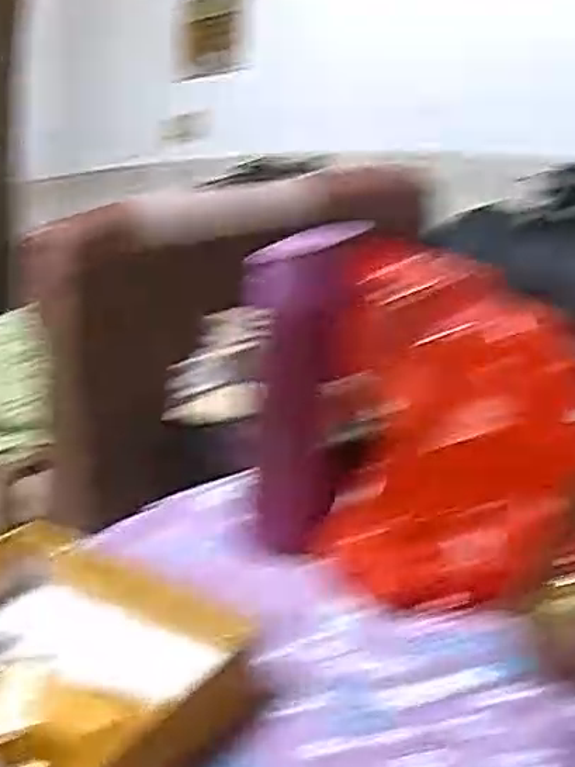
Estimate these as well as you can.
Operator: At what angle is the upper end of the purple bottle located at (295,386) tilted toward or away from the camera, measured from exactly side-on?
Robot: toward by 13 degrees
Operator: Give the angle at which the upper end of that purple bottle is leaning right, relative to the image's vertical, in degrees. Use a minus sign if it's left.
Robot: 2
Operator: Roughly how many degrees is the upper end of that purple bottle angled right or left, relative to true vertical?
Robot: right by 5 degrees
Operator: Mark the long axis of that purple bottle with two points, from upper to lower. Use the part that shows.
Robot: (305,220) and (295,553)
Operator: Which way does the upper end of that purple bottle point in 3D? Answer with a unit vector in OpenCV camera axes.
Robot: (0.00, -0.98, -0.21)
